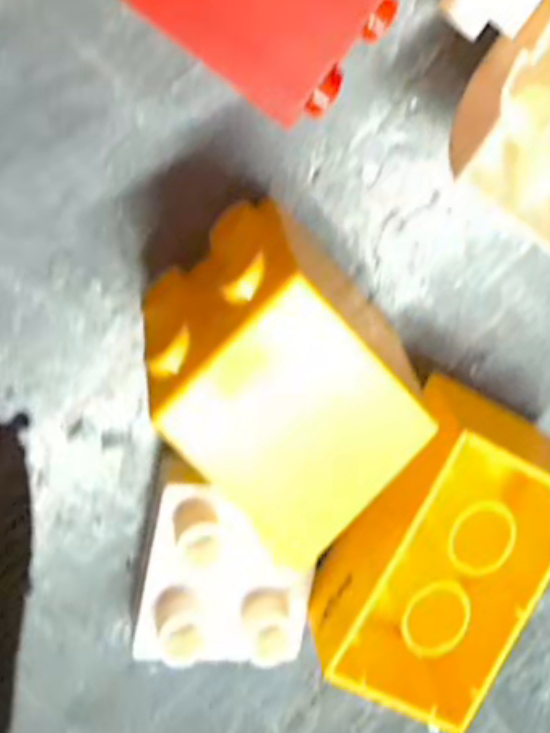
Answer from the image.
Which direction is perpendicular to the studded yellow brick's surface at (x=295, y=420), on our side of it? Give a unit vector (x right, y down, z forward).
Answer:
x=0.17, y=0.50, z=-0.85
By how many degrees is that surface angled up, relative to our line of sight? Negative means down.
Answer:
-33
